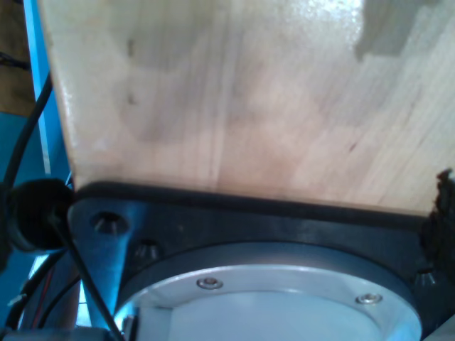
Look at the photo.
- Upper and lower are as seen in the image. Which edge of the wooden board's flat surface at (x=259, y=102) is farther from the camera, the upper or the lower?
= The lower edge
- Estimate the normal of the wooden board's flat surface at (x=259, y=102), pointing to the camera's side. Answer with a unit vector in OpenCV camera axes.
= (-0.02, 0.71, -0.70)
